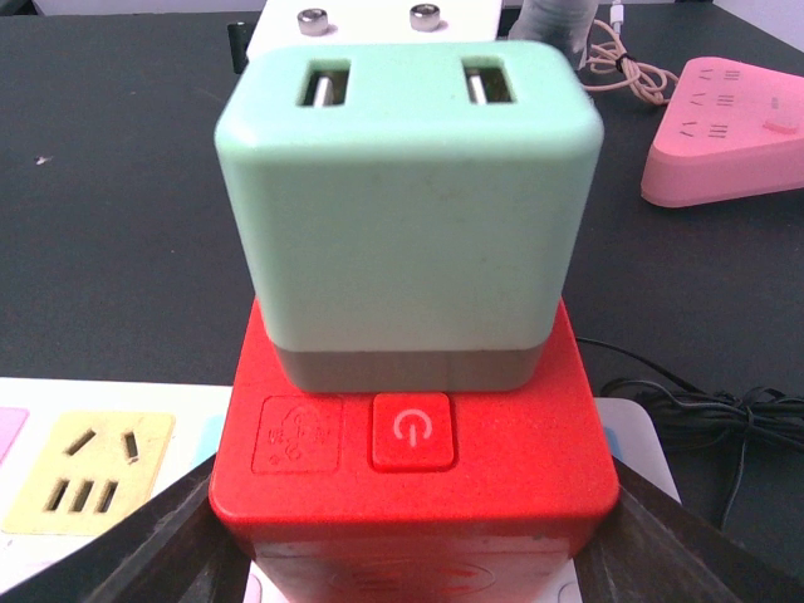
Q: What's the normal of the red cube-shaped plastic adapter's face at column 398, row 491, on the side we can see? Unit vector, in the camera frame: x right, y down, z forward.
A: (-0.02, -0.65, -0.76)
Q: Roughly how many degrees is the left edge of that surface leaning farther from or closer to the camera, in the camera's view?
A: Farther by 1°
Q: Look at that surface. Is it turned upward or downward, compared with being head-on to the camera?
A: Up
